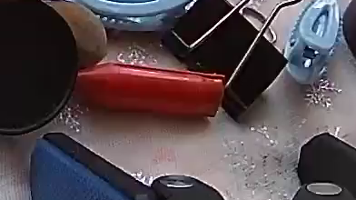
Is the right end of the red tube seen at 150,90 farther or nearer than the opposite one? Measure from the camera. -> Farther.
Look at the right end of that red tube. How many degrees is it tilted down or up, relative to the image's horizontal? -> 5° down.
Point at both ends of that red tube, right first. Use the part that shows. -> 224,96 and 75,83
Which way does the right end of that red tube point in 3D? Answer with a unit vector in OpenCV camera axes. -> [0.91, 0.09, 0.40]
